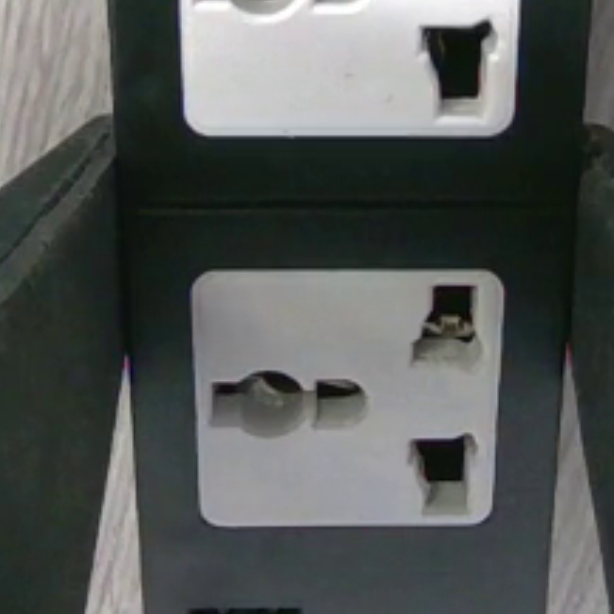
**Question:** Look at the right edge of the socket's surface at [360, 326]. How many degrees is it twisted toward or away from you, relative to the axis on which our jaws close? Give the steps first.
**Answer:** Normal (right, down, forward): x=-0.01, y=0.53, z=-0.85
Line between the fingertips: x=1.00, y=0.00, z=-0.05
Result: away from me by 2°

